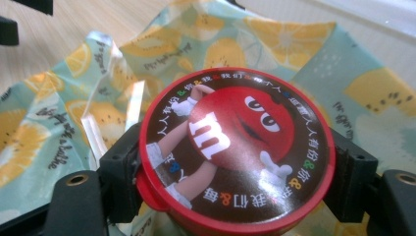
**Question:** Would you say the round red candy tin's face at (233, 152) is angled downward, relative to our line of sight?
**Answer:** Nope.

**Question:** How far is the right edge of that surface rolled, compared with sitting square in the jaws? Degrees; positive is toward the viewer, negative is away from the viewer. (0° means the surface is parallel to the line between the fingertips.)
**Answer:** -1

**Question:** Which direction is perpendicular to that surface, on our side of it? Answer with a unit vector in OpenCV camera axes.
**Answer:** [0.02, -0.58, -0.82]

